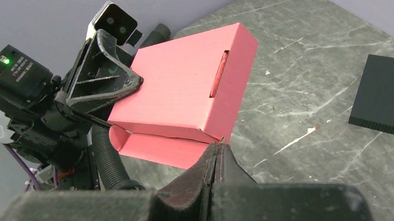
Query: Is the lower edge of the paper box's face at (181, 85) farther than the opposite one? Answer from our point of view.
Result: No
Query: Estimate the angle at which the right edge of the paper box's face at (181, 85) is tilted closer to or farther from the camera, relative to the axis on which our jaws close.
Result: Closer by 35°
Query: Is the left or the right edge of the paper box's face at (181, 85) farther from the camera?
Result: Left
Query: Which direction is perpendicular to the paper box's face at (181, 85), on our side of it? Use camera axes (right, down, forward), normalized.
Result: (-0.67, -0.40, -0.63)
